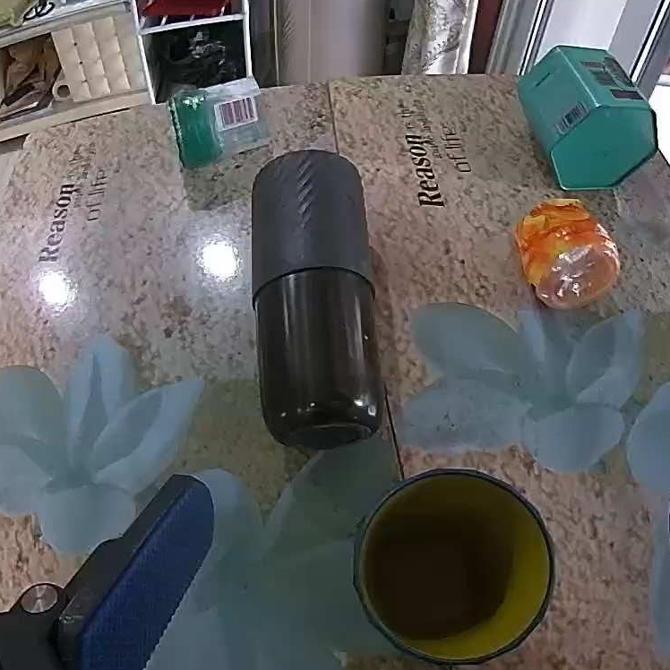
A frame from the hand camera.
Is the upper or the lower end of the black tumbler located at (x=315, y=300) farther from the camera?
upper

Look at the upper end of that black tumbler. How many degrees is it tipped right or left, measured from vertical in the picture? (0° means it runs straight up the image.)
left by 3°

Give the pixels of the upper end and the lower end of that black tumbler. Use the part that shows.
(x=311, y=149) and (x=326, y=450)

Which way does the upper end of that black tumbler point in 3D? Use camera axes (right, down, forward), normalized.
(-0.07, -0.93, 0.35)

